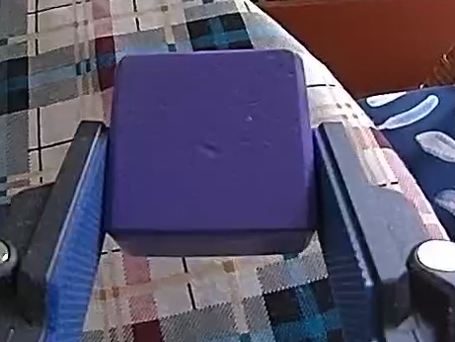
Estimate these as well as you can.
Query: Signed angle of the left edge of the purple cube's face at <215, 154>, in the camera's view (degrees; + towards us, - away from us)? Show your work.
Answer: Normal (right, down, forward): x=-0.03, y=-0.35, z=-0.94
Result: -3
